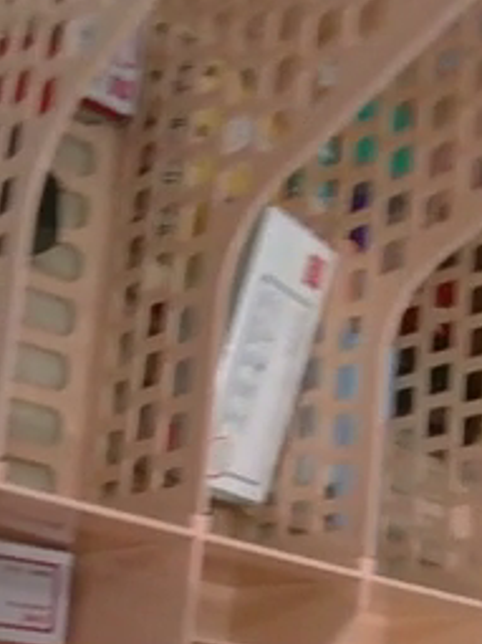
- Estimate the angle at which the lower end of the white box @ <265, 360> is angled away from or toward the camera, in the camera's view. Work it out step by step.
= Ends: lower <229, 500>; upper <302, 213>
Axis, upper to lower (right, down, forward): [-0.23, 0.96, -0.13]
Result: 6 degrees toward
